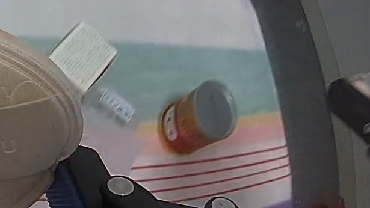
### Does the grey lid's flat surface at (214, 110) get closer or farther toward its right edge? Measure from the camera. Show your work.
Normal (right, down, forward): (0.56, -0.29, -0.78)
Result: farther

